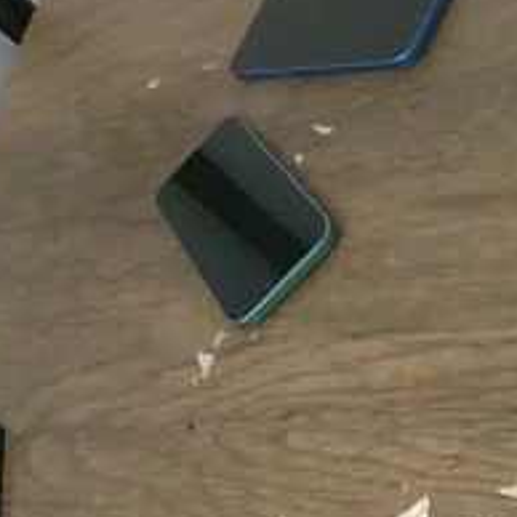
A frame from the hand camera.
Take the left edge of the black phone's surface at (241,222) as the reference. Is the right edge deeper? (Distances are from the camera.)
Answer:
nope
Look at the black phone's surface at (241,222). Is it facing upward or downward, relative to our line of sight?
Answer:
upward
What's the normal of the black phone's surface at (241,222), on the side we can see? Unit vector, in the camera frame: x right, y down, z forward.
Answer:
x=-0.63, y=-0.48, z=-0.61
